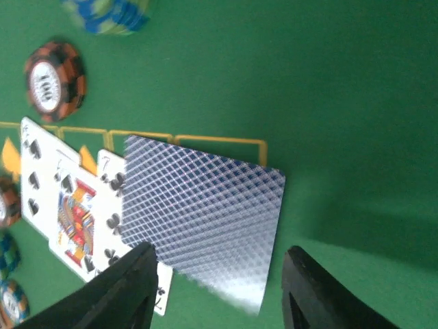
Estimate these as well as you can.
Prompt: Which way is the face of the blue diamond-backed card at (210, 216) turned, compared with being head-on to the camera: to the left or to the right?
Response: Left

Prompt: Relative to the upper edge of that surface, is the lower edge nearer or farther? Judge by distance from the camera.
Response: Farther

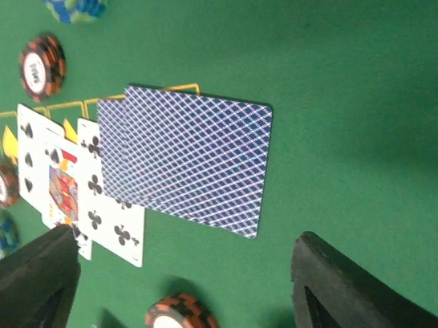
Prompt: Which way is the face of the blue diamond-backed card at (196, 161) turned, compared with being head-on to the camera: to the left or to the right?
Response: Left

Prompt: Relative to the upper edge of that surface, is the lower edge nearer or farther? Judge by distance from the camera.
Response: Farther

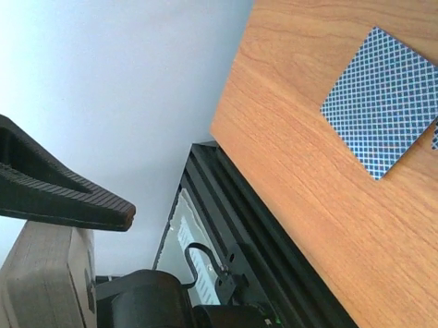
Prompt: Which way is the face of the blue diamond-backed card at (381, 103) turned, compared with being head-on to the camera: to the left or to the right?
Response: Left

